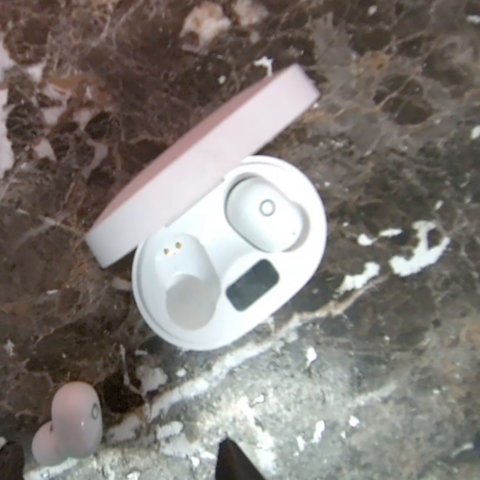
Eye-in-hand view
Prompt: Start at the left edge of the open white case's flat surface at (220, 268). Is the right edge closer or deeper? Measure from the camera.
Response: deeper

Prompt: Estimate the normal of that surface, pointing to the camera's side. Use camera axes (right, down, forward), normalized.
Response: [0.33, 0.00, -0.94]

